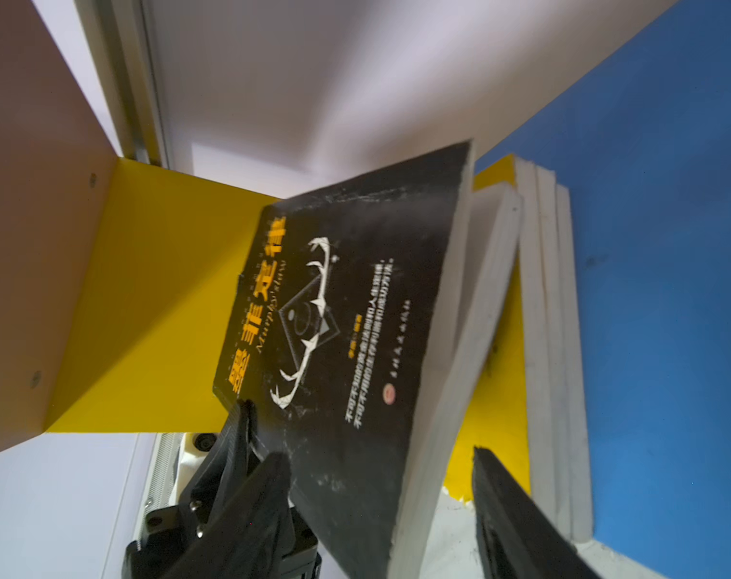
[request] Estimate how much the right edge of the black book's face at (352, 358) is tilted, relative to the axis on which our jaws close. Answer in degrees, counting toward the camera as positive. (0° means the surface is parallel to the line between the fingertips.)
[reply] 49
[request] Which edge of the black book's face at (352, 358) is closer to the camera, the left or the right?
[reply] the right edge
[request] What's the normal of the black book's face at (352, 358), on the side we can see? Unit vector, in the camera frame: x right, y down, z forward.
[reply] (-0.76, -0.21, -0.62)
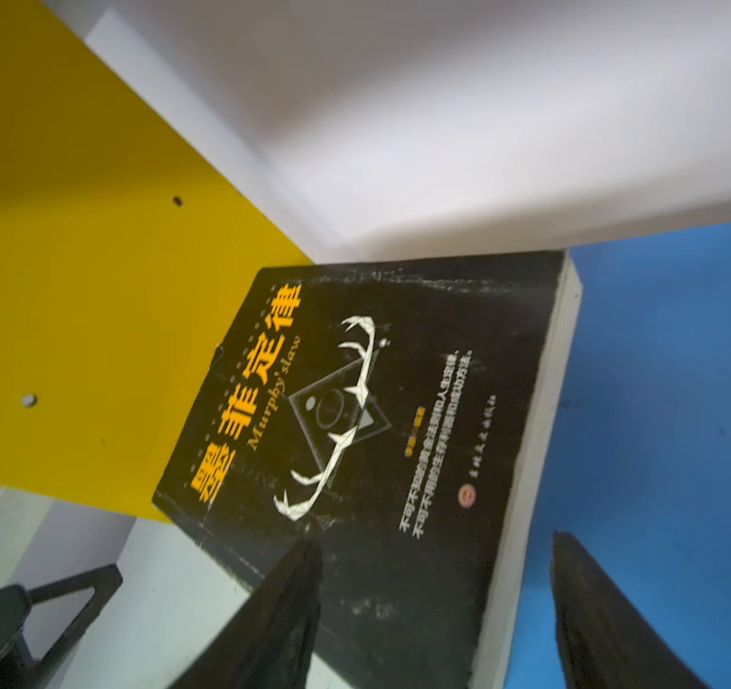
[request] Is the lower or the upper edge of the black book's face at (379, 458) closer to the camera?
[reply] the lower edge
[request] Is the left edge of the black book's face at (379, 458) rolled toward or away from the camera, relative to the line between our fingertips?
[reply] away from the camera
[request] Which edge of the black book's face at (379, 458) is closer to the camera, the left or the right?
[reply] the right edge
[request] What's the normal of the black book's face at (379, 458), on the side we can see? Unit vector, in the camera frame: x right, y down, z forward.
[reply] (-0.64, -0.43, -0.64)
